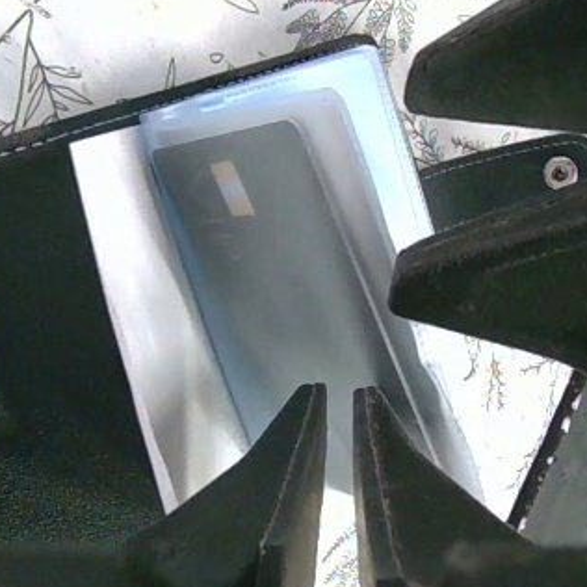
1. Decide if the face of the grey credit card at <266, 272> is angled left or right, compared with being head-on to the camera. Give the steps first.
Normal (right, down, forward): x=-0.62, y=0.39, z=-0.68
Result: left
